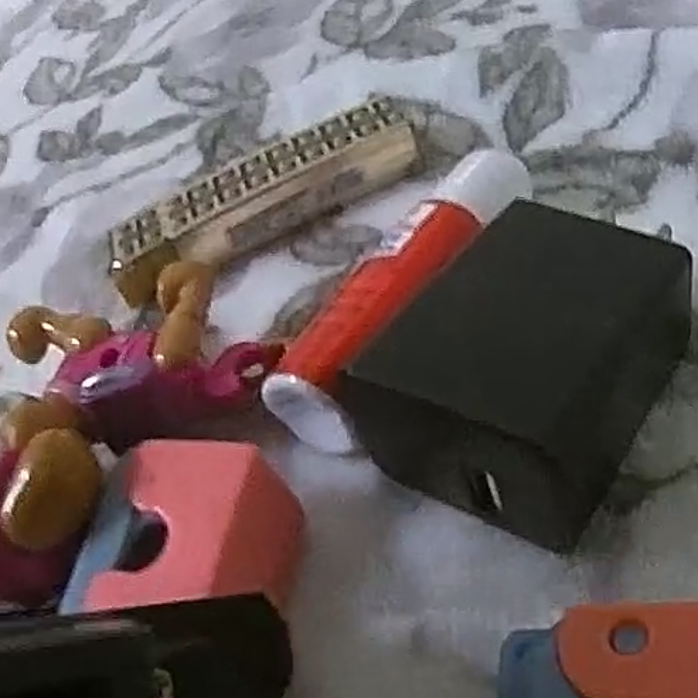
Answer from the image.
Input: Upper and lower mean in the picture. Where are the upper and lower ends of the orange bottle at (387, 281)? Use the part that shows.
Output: (513, 156) and (267, 413)
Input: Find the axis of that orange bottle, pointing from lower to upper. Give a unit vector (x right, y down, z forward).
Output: (0.59, -0.66, 0.47)
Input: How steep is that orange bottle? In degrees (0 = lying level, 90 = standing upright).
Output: 6 degrees
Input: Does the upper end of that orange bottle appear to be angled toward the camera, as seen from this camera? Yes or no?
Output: No
